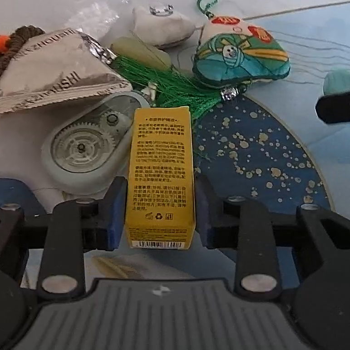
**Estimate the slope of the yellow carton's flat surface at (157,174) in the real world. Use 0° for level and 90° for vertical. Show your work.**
Normal (right, down, forward): (0.00, -0.52, -0.86)
Up: (0.09, -0.47, -0.88)
Result: 6°.

